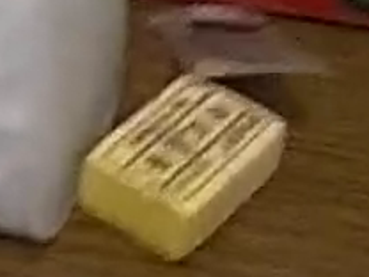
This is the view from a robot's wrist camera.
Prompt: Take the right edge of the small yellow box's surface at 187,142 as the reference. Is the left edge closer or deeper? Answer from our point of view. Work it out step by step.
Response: Normal (right, down, forward): (0.15, -0.76, -0.63)
Result: Closer

